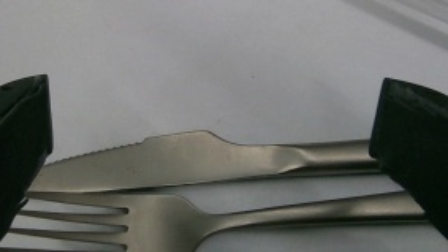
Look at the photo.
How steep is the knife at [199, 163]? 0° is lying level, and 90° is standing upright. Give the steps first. Ends: right [375, 153]; left [31, 172]
Axis, left to right (right, down, forward): (1.00, -0.08, 0.00)
Up: (-0.03, -0.46, -0.89)
Result: 1°
